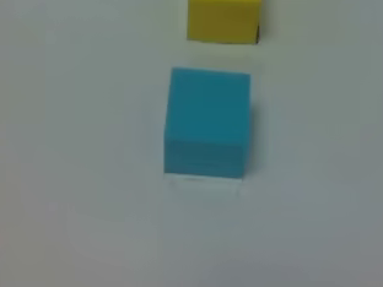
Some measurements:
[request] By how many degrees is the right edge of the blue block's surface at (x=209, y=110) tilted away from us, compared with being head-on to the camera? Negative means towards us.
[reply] 5
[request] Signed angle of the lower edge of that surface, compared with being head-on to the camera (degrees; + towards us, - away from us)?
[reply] 29
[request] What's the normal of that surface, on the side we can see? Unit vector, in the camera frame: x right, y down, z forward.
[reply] x=0.06, y=-0.45, z=-0.89
